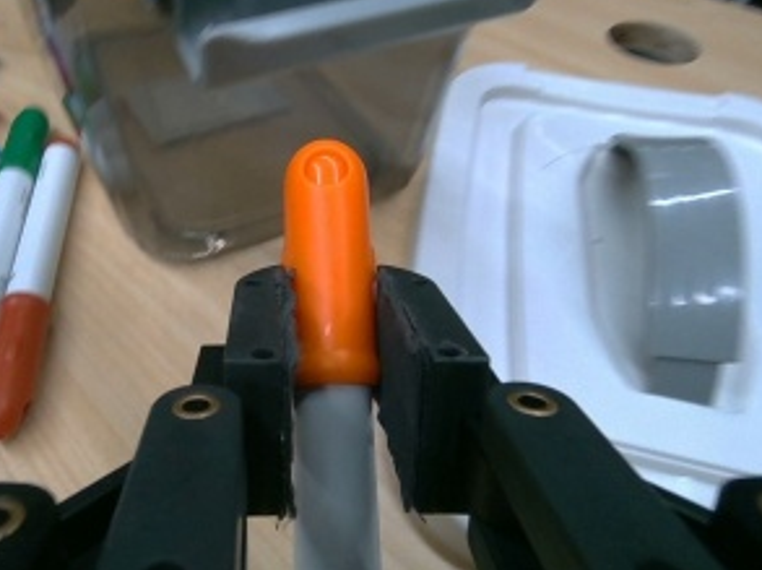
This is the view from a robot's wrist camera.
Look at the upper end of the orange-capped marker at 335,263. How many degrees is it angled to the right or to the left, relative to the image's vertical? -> 0°
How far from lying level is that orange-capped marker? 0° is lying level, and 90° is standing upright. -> 14°
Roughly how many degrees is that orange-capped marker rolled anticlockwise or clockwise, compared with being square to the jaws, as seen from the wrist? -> clockwise by 3°
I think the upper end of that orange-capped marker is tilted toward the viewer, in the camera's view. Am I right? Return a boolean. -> false
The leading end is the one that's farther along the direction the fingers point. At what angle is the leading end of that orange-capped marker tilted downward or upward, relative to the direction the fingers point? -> up by 46°
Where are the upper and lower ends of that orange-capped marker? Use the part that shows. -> 336,140 and 334,385
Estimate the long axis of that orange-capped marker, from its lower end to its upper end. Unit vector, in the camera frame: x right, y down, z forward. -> [-0.03, -0.90, 0.43]
